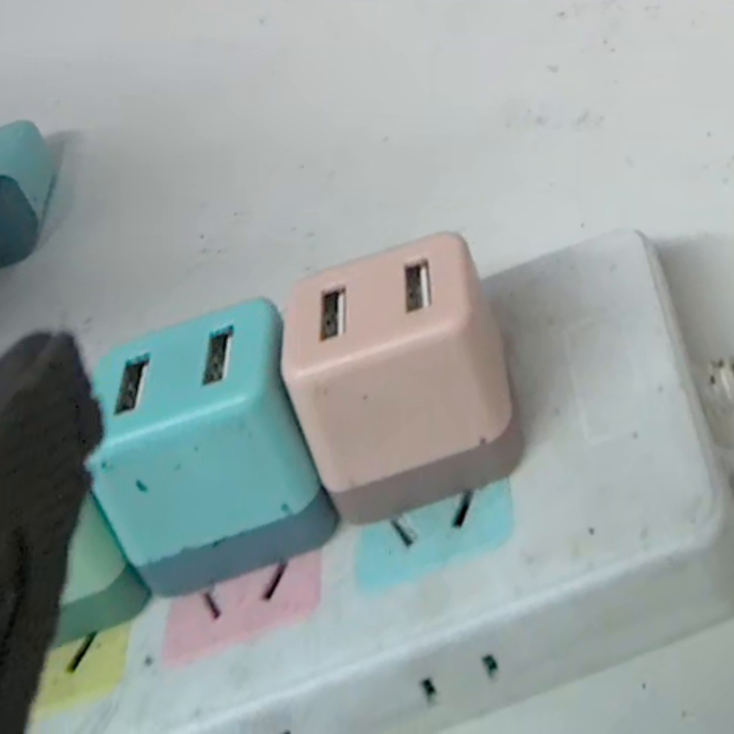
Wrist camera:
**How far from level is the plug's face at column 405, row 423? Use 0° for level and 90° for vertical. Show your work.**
Normal (right, down, forward): (0.07, 0.74, -0.67)
Up: (-0.35, -0.59, -0.72)
Result: 89°

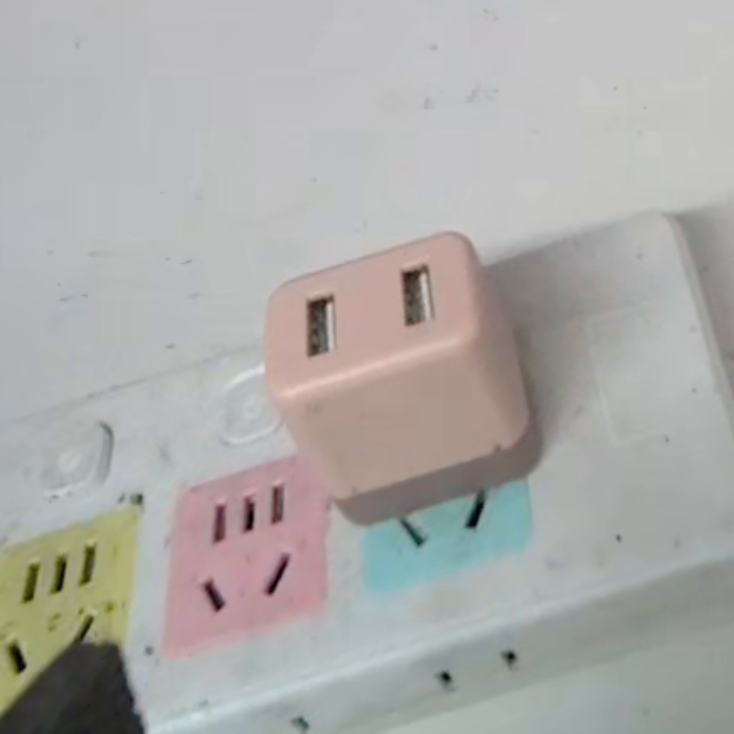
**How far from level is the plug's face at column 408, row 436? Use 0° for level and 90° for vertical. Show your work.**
Normal (right, down, forward): (0.07, 0.78, -0.62)
Up: (-0.37, -0.53, -0.76)
Result: 88°

